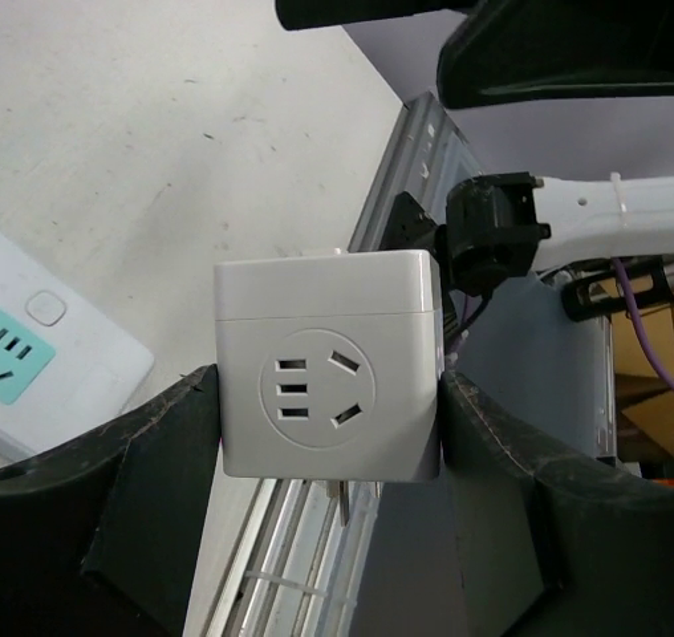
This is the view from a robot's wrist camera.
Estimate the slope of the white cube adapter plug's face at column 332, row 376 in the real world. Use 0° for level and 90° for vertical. 61°
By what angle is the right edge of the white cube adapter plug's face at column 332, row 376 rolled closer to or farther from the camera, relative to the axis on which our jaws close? closer by 12°
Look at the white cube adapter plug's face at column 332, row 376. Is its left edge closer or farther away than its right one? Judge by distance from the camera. farther away
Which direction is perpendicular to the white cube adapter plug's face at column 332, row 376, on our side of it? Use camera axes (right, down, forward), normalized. (-0.24, 0.03, -0.97)
